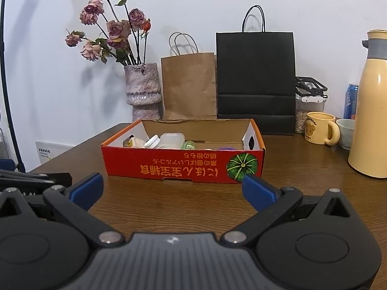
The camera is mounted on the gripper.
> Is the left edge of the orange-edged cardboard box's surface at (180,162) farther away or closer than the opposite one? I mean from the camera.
farther away
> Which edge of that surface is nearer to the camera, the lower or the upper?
upper
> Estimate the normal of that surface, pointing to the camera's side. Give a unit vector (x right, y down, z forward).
x=-0.15, y=0.40, z=-0.90
